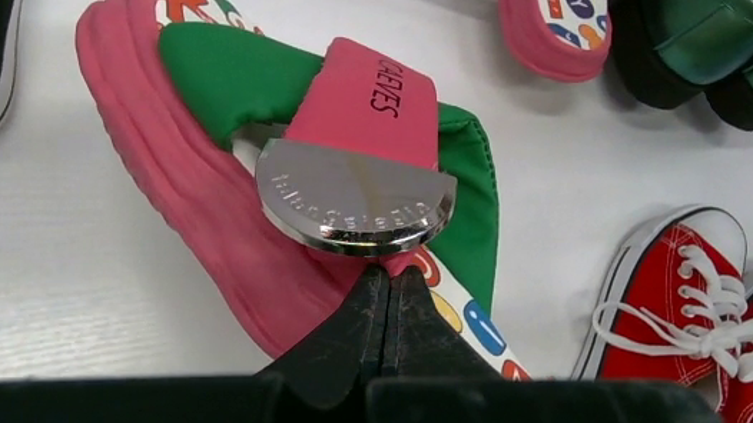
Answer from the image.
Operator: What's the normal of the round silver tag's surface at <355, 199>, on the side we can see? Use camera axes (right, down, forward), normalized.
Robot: [0.11, -0.77, -0.63]
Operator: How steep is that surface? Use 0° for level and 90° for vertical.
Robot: 34°
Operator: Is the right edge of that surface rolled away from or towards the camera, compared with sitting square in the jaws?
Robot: Away from the camera
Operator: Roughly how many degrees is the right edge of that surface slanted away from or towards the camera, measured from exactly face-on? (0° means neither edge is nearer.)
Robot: Away from the camera by 8°
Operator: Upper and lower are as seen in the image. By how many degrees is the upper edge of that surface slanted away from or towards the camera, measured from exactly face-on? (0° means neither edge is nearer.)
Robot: Away from the camera by 52°
